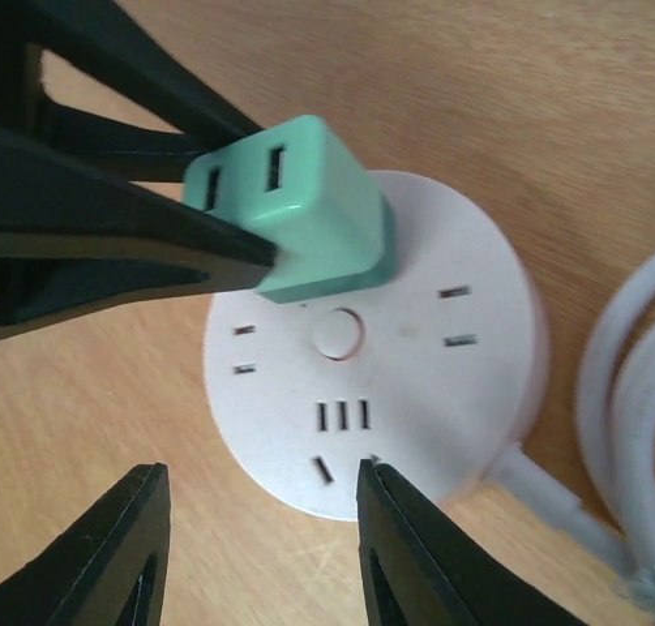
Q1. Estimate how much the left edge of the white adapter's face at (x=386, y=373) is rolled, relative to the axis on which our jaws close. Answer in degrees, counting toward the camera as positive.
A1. -32

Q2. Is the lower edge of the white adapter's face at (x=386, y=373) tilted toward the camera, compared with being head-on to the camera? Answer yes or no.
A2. Yes.

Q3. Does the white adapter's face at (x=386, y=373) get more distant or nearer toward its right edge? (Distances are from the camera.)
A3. Nearer.

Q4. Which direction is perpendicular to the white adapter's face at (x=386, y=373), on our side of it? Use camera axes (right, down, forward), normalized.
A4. (-0.43, -0.25, -0.86)

